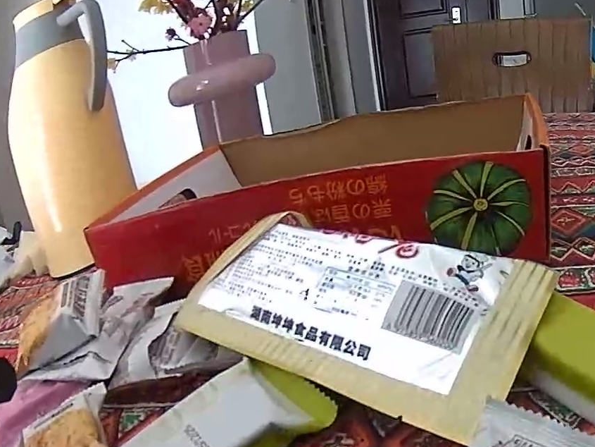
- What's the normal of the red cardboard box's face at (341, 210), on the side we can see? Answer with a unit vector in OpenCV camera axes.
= x=-0.33, y=0.40, z=-0.86
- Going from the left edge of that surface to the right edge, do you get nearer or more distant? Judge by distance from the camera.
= nearer
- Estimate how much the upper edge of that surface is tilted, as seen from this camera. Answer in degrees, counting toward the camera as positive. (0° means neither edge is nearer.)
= 23
